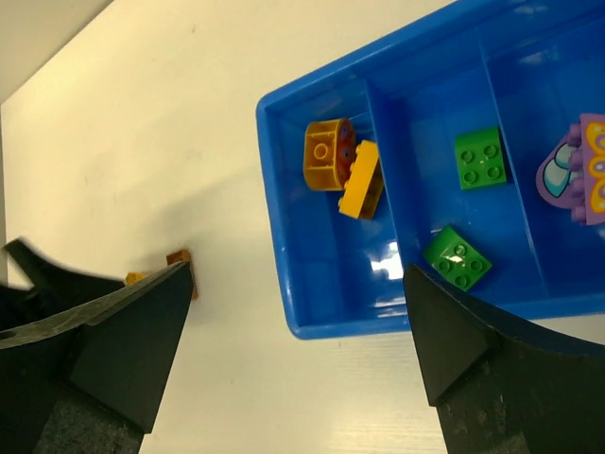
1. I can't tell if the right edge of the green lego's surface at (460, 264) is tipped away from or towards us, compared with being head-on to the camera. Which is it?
towards
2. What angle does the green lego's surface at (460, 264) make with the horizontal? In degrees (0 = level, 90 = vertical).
3 deg
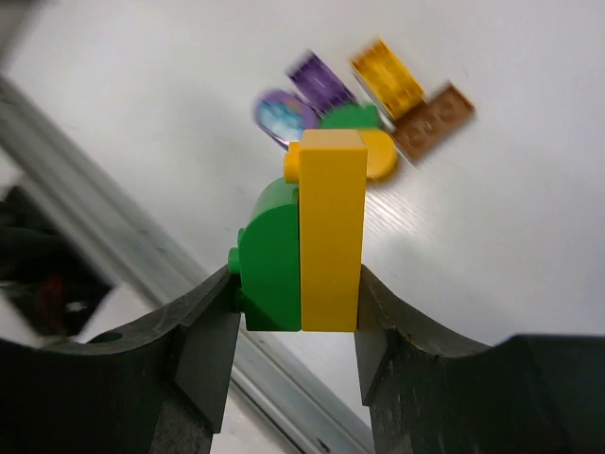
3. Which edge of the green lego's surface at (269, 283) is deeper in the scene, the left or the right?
left
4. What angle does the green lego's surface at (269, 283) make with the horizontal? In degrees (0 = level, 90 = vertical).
27 deg
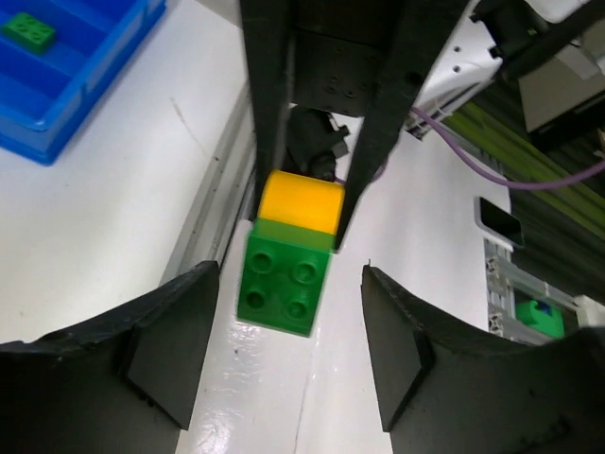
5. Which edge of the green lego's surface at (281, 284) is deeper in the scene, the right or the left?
left
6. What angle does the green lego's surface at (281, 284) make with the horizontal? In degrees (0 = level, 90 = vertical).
52 deg
